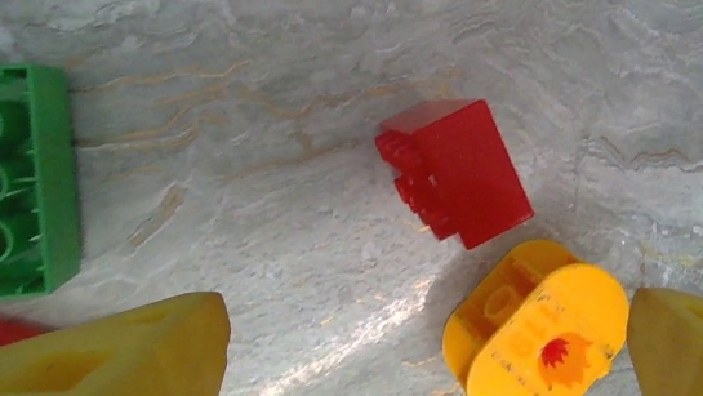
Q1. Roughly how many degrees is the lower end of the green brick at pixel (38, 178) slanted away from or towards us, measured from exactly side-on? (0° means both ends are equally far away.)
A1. Away from us by 5°.

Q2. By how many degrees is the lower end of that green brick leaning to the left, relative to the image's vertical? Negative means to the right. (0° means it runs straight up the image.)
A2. -2

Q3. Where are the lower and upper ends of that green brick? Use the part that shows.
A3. (42, 294) and (35, 65)

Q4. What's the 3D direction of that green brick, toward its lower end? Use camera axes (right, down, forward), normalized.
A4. (0.03, 0.99, 0.15)

